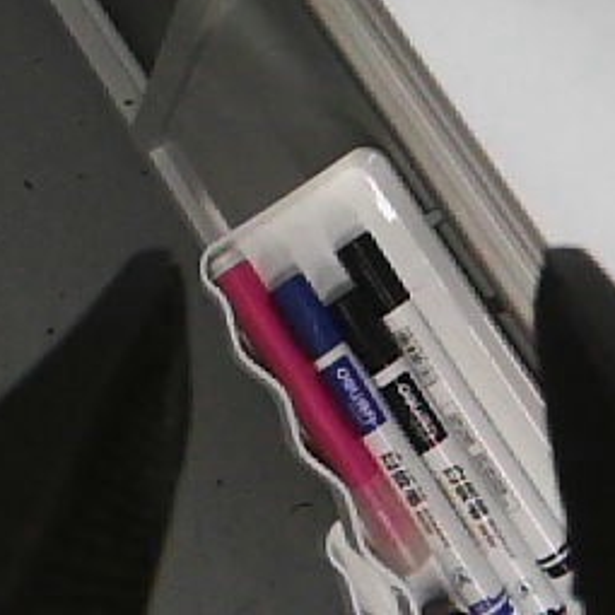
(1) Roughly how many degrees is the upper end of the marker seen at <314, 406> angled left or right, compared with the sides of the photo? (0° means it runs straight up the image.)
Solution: Left by 33 degrees.
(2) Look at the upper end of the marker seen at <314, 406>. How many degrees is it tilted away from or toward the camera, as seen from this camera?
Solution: Toward the camera by 6 degrees.
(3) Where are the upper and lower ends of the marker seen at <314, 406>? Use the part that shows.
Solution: <216, 255> and <420, 569>
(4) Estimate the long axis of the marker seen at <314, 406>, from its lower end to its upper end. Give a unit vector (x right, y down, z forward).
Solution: x=-0.56, y=-0.82, z=-0.03
